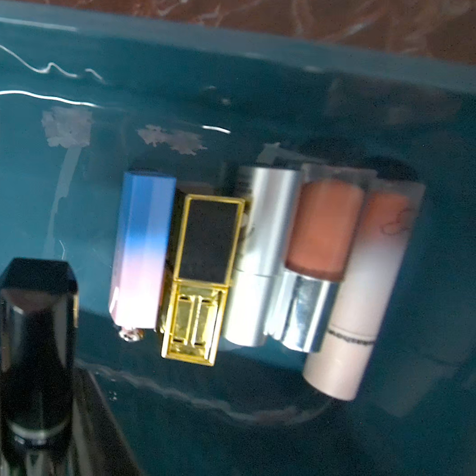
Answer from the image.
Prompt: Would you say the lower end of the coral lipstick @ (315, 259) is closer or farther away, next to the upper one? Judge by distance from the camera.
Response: Farther away

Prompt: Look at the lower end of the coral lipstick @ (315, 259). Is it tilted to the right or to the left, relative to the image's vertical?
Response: To the left

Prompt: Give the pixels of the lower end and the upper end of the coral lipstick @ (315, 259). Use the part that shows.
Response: (289, 348) and (343, 167)

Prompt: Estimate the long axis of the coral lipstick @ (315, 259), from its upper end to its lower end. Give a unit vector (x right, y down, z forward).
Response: [-0.24, 0.96, 0.13]

